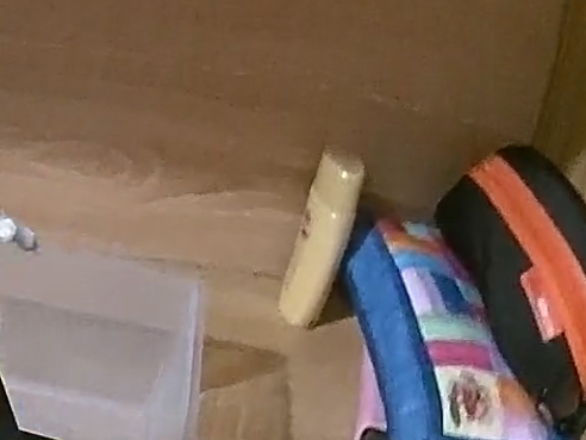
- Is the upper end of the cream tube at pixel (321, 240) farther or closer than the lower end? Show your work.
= Ends: upper (346, 152); lower (292, 327)
Axis, lower to upper (right, down, forward): x=0.25, y=-0.86, z=-0.45
Result: closer
